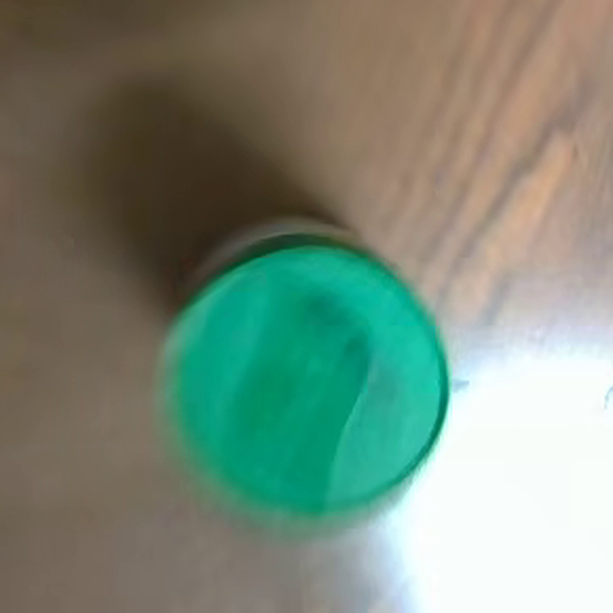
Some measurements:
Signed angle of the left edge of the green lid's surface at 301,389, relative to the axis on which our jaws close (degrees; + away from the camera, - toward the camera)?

-1

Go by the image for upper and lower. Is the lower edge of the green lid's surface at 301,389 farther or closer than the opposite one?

Farther

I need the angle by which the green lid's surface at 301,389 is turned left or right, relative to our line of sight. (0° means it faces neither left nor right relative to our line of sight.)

Right by 1 deg

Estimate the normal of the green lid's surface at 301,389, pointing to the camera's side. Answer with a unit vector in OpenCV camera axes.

(0.02, 0.20, -0.98)

